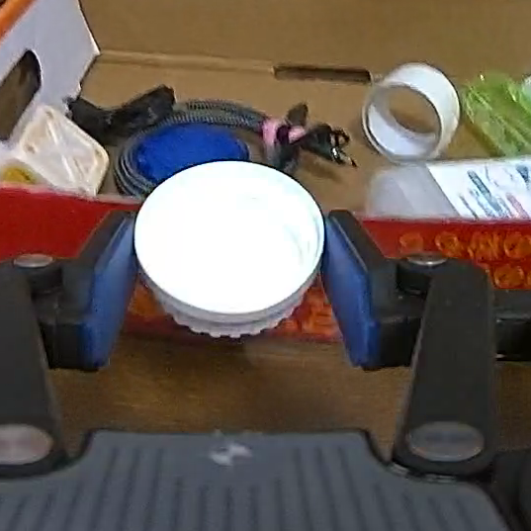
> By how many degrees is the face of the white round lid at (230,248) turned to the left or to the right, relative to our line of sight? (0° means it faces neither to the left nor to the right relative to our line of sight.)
2 degrees to the right.
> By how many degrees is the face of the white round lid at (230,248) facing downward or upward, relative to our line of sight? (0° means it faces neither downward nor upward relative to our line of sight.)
32 degrees upward.
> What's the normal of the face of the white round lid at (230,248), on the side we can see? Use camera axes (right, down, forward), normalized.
(0.07, -0.51, -0.86)
